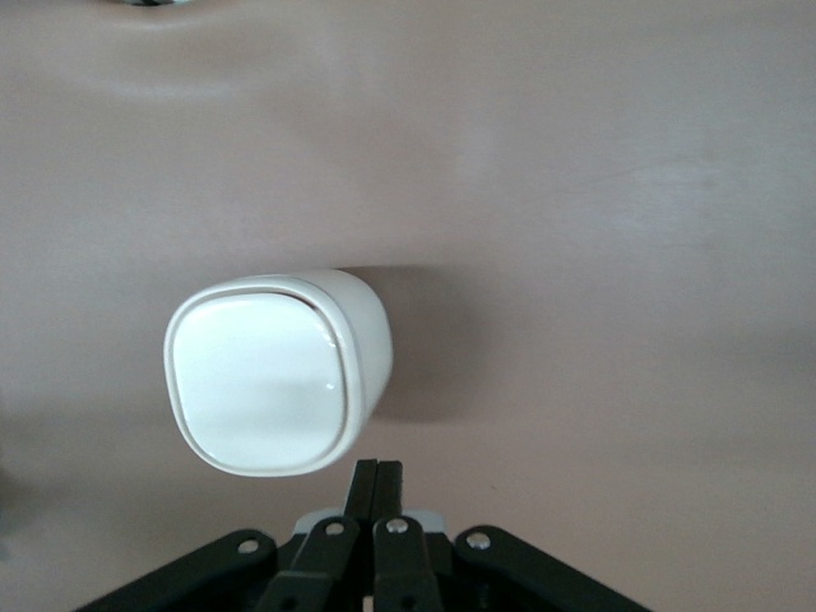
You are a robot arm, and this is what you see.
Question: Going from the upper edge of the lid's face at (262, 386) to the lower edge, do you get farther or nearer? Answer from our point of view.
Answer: farther

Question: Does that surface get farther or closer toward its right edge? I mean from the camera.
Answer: closer

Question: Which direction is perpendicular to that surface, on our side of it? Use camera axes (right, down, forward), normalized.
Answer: x=-0.15, y=0.18, z=-0.97

